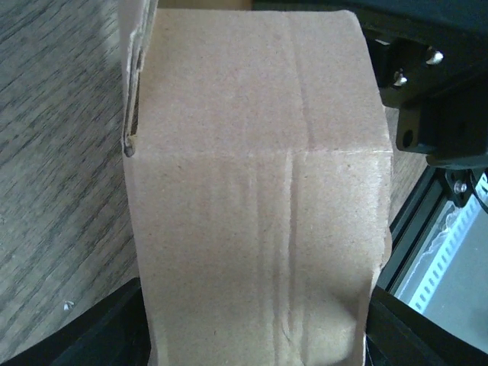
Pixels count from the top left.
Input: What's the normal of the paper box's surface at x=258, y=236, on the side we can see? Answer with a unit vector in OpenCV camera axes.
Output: (0.05, 0.29, -0.95)
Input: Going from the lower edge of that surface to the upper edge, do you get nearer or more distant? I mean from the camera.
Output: Nearer
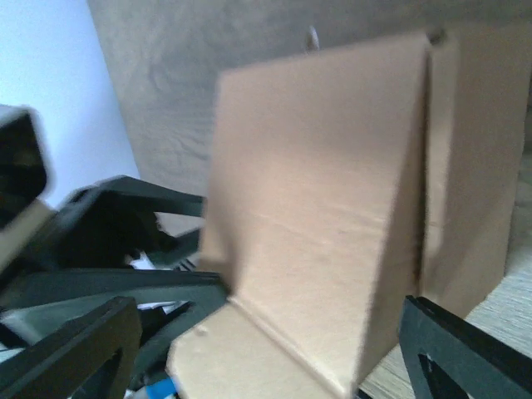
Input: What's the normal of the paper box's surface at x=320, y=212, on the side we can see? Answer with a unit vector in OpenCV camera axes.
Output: (-0.79, 0.00, -0.62)
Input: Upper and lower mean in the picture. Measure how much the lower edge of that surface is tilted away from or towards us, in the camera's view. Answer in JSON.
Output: {"direction": "away", "degrees": 2}
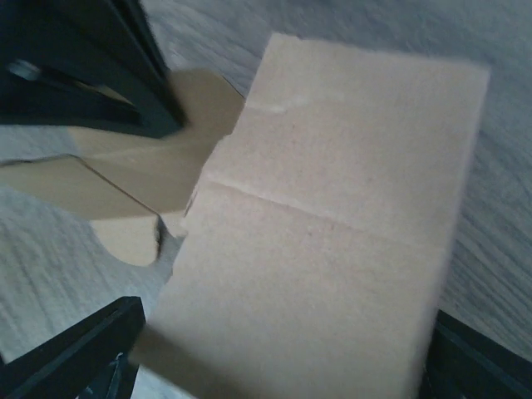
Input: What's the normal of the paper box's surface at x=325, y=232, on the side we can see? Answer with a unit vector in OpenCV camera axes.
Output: (-0.17, -0.25, -0.95)
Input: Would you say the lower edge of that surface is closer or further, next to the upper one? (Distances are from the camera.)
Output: Closer
